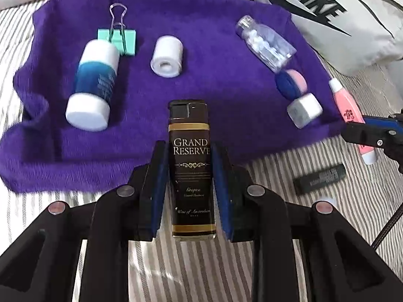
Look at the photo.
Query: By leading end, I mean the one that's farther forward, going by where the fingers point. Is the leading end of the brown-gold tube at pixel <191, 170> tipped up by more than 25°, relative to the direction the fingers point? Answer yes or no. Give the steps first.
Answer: Ends: upper <189, 99>; lower <193, 240>
Axis, lower to upper (right, down, forward): (-0.04, -0.99, 0.16)
Fingers: (-0.06, -0.51, 0.86)
Result: yes
